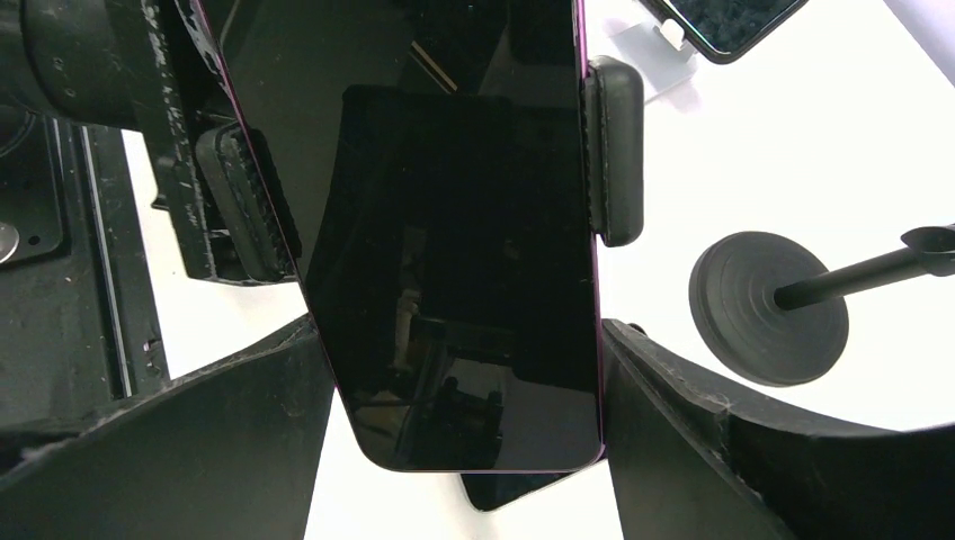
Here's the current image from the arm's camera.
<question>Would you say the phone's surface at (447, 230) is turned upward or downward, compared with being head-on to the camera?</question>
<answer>Downward</answer>
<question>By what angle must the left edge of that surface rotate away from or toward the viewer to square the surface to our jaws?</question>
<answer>Turn it 1 degree toward the viewer</answer>
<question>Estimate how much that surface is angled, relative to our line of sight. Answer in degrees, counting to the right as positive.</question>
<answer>-4</answer>
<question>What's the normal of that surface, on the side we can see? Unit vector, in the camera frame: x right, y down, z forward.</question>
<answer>(0.00, 0.43, -0.90)</answer>
